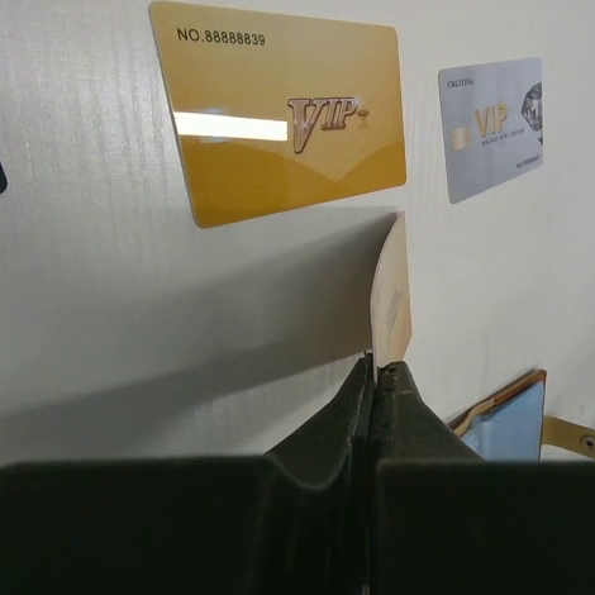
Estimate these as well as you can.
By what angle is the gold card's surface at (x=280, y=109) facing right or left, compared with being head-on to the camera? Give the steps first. Normal (right, down, forward): x=0.60, y=0.17, z=-0.78
Result: Right by 35 degrees
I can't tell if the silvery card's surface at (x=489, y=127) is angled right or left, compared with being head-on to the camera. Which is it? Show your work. Normal (right, down, forward): x=0.60, y=0.17, z=-0.78
Result: Right
